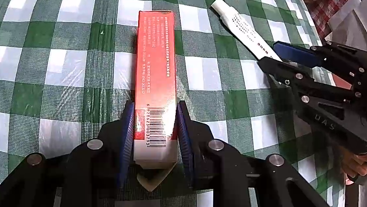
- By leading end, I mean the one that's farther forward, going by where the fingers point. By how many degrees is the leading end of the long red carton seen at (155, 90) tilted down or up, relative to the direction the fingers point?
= Up by 48 degrees
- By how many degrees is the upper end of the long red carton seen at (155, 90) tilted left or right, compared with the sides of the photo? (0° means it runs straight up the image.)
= 0 degrees
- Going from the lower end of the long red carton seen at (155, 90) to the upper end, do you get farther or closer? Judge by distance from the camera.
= Farther
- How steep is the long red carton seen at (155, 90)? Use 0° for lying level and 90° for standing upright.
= 1 degree
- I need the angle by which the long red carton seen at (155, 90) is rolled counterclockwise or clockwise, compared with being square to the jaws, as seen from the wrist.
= 0 degrees
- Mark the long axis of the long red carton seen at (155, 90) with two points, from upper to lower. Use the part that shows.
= (156, 11) and (155, 168)
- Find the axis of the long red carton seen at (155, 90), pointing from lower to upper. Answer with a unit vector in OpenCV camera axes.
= [-0.04, -0.97, 0.23]
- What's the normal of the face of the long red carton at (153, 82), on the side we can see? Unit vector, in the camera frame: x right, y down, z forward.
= [0.23, -0.23, -0.95]
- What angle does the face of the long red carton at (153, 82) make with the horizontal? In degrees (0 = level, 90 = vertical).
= 7 degrees
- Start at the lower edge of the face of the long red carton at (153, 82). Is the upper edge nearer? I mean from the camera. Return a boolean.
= False
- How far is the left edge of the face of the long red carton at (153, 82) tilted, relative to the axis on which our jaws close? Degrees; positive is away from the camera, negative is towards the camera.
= -5
